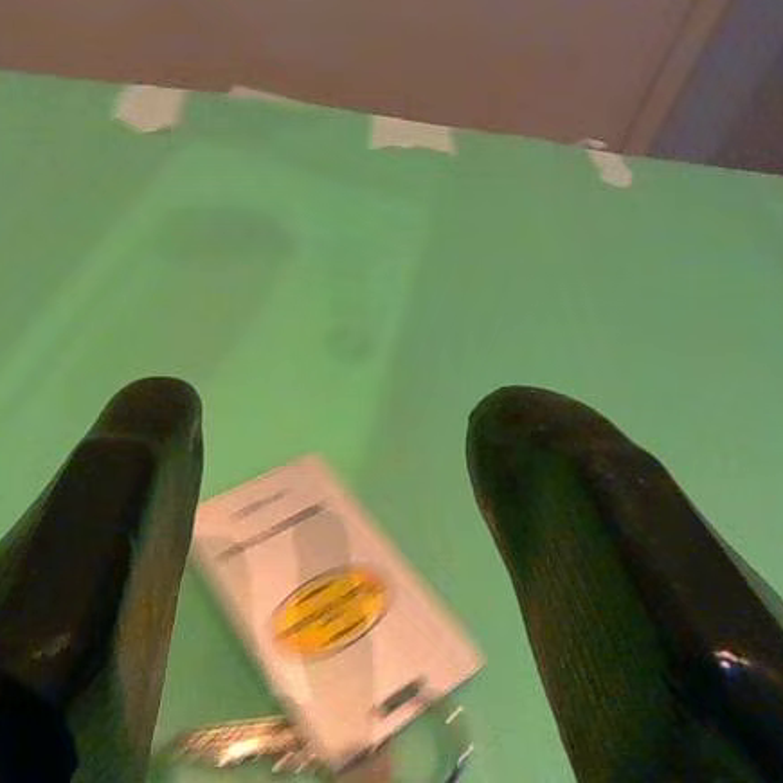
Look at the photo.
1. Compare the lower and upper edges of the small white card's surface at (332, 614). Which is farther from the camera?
upper
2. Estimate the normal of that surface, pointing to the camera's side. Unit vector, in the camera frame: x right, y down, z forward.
(0.18, -0.66, -0.73)
